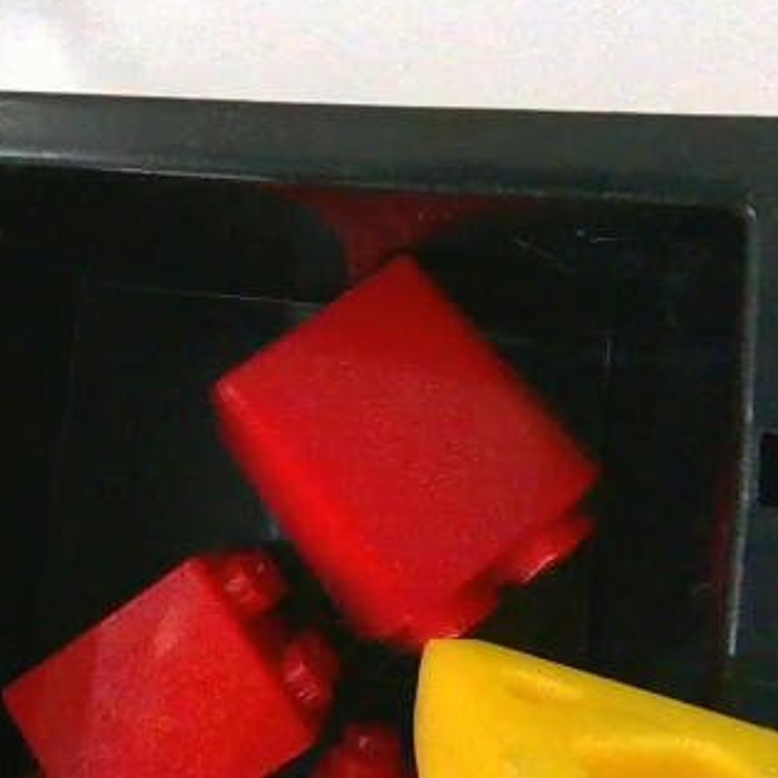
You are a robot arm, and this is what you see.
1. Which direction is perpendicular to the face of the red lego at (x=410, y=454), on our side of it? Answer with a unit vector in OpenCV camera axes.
(-0.07, -0.14, -0.99)
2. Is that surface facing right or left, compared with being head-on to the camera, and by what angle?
3° left.
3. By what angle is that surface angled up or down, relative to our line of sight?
5° up.
